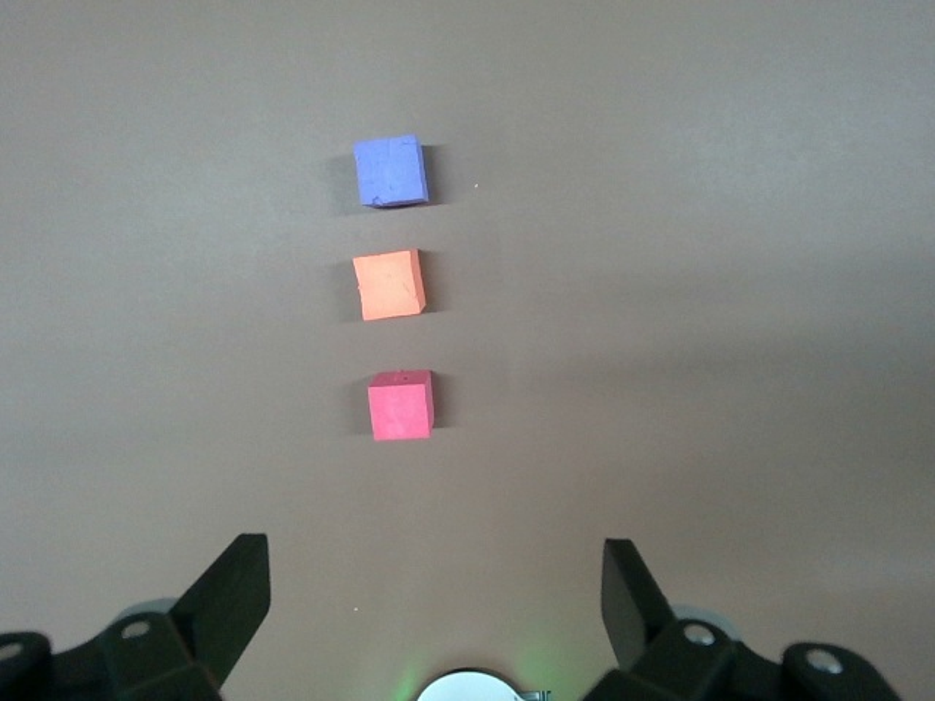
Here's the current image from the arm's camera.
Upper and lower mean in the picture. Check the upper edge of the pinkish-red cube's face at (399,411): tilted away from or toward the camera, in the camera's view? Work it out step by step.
Normal (right, down, forward): (-0.04, 0.22, -0.98)
Result: toward the camera
